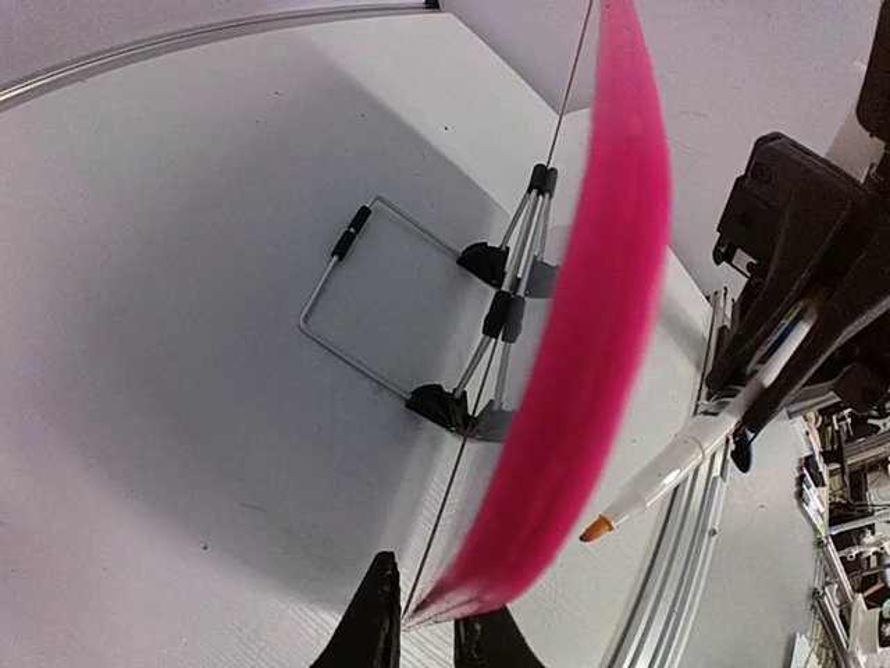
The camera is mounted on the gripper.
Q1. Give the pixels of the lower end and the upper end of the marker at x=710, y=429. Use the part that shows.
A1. x=584, y=543 and x=821, y=299

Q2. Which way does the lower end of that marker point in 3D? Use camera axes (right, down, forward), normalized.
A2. (-0.83, 0.49, -0.26)

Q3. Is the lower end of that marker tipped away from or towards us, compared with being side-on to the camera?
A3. Towards us

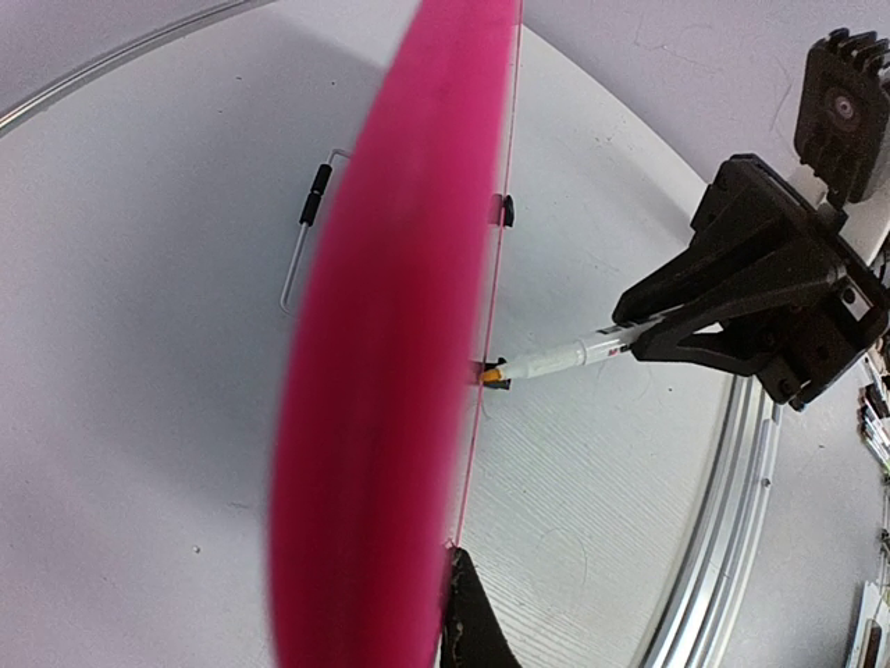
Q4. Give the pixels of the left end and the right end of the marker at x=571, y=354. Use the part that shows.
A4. x=481, y=381 and x=661, y=325

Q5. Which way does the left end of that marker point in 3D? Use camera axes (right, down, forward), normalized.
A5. (-0.96, 0.25, -0.14)

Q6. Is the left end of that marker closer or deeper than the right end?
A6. Closer

